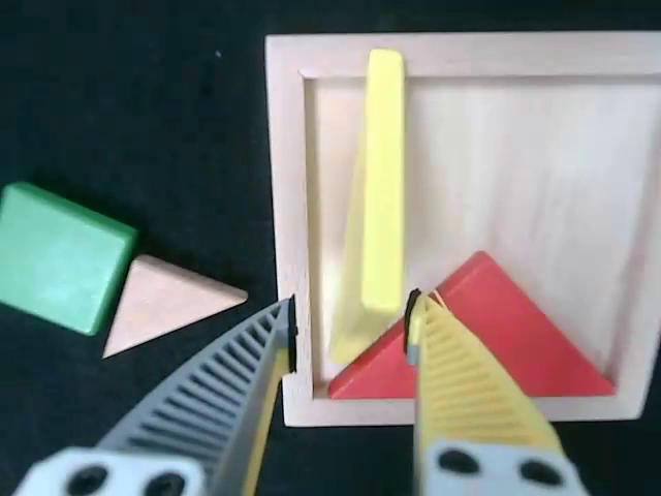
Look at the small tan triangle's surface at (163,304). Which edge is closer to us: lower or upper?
upper
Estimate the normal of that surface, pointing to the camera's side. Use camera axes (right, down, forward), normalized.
(0.06, 0.34, -0.94)
